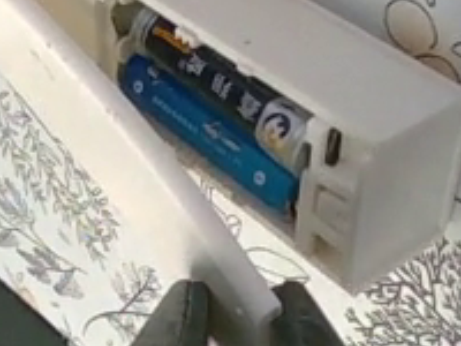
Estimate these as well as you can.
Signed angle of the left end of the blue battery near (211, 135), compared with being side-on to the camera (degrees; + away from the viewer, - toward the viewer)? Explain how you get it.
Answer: Ends: left (121, 67); right (299, 203)
Axis, right to left (right, down, forward): x=-0.69, y=-0.54, z=0.48
Result: 31
